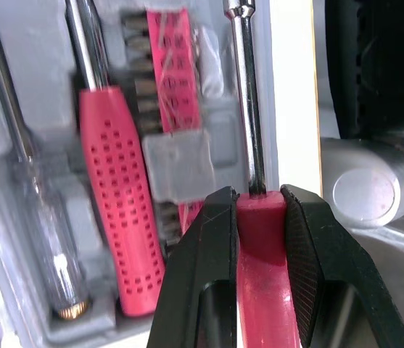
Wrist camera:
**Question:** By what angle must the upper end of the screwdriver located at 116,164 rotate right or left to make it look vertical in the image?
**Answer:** Turn it right by 13°

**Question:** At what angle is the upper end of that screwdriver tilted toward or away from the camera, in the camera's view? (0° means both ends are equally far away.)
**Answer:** Toward the camera by 11°

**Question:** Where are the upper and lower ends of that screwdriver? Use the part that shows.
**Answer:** 80,0 and 150,312

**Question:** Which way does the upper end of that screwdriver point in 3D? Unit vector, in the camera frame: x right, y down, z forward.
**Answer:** (-0.15, -0.96, -0.23)

